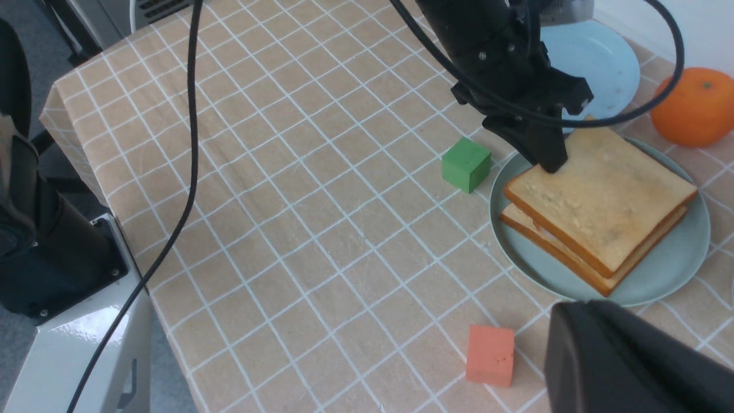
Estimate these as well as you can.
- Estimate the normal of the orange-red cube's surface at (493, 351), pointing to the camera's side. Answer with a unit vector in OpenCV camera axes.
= [-0.17, -0.54, -0.82]
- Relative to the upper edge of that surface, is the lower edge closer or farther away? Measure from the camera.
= closer
